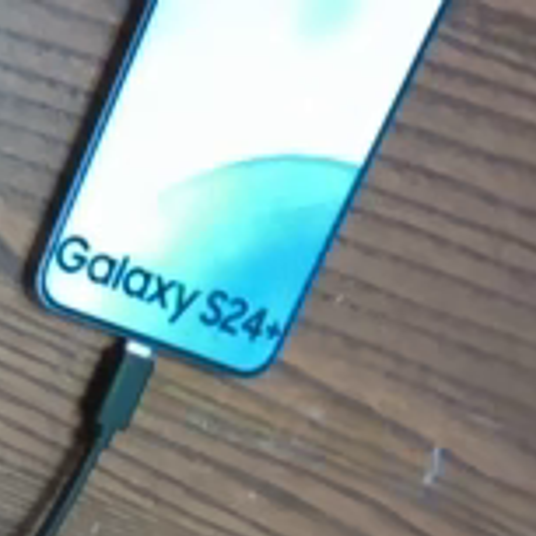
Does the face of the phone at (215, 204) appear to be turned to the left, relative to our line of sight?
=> No
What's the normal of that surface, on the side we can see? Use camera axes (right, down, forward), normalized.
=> (0.61, 0.10, -0.79)
